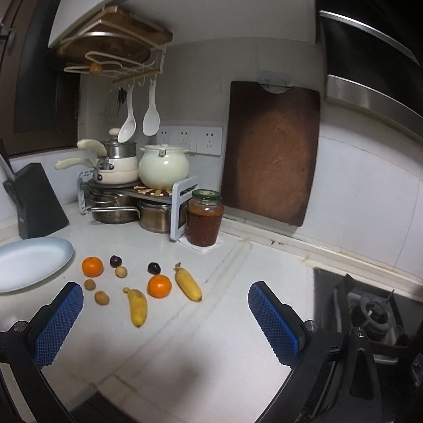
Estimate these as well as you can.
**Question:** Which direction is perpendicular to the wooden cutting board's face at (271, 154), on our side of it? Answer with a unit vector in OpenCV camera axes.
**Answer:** x=-0.40, y=0.23, z=-0.89

